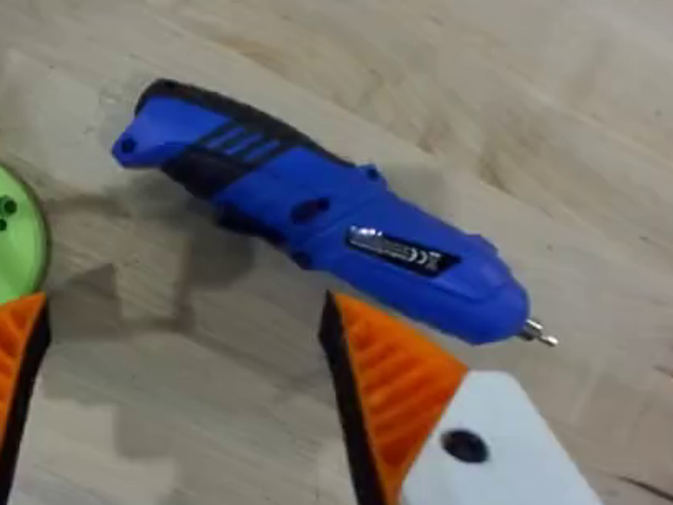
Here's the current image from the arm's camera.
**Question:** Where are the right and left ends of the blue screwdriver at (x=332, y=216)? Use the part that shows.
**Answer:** (x=555, y=346) and (x=136, y=103)

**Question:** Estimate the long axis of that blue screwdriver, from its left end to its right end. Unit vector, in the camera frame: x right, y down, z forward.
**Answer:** (0.83, 0.50, 0.22)

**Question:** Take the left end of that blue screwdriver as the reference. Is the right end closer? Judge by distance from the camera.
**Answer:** No.

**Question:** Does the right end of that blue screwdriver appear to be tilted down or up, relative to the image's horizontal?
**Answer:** Down.

